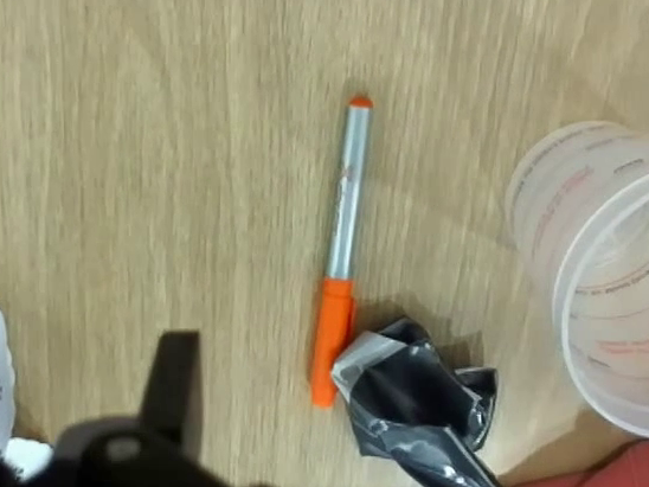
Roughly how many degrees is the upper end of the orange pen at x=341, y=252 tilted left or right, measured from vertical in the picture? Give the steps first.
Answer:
Ends: upper x=360, y=96; lower x=323, y=407
Result: 7° right
